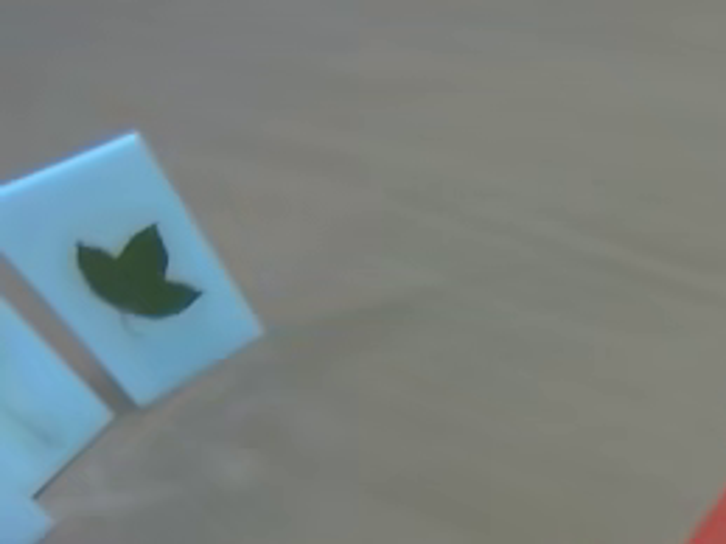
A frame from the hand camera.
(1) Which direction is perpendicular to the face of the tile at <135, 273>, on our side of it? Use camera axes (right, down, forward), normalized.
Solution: [0.51, 0.35, -0.79]
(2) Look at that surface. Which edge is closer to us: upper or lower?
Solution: The upper edge.
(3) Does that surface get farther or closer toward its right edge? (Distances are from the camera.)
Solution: Farther.
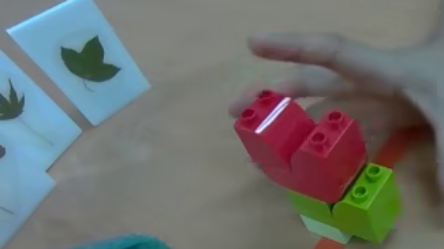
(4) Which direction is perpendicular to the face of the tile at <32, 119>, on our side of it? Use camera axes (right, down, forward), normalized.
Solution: [0.77, 0.18, -0.61]
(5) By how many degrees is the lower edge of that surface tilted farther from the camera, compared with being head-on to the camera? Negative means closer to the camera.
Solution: 12
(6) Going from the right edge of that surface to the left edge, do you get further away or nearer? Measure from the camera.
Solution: Nearer.
